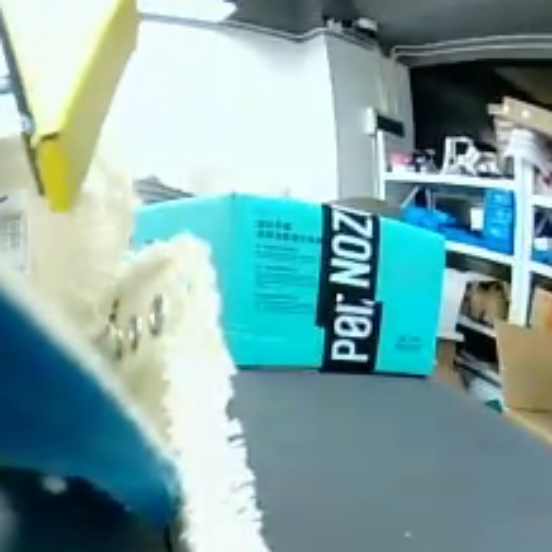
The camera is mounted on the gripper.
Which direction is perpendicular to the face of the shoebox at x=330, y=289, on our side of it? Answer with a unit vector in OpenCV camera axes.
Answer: (0.45, 0.11, -0.89)
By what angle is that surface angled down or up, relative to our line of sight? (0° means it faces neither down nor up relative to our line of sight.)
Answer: down by 10 degrees
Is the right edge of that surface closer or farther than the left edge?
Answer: farther
